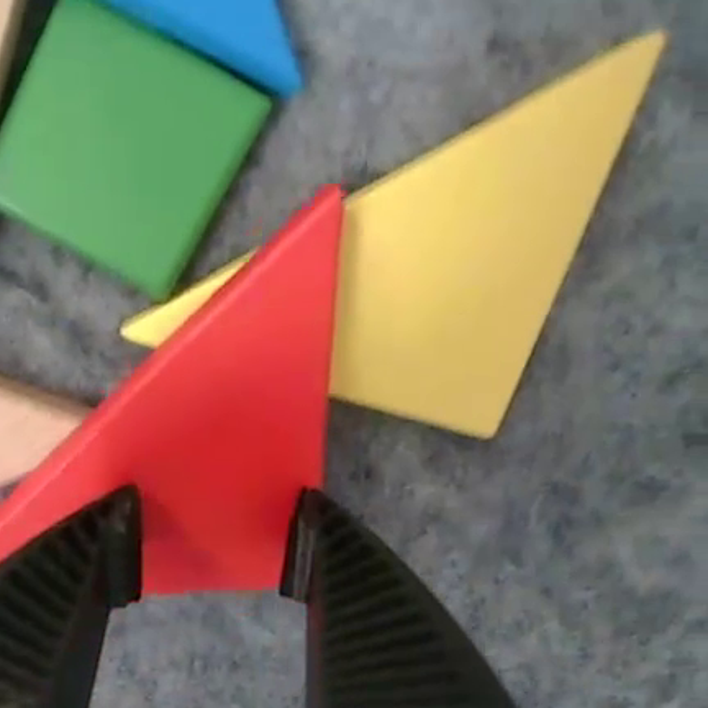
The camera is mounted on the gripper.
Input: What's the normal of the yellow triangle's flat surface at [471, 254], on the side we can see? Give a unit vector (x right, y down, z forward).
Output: x=0.20, y=0.28, z=-0.94
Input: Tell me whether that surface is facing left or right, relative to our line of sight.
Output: Right
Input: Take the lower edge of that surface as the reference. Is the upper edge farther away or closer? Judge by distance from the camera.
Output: Closer
